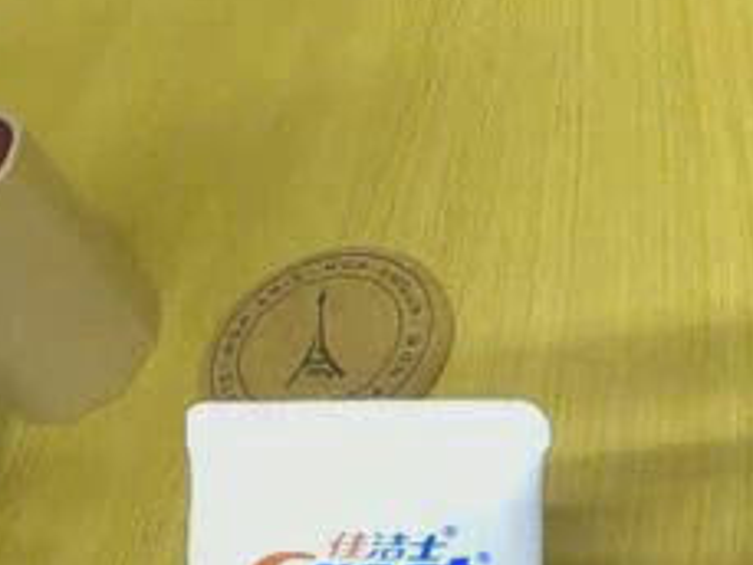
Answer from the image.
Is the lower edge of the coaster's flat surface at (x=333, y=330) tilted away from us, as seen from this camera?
No
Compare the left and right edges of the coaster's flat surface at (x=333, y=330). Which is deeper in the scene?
Left
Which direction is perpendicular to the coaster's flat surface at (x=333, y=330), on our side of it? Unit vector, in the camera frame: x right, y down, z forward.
x=-0.39, y=-0.62, z=-0.68
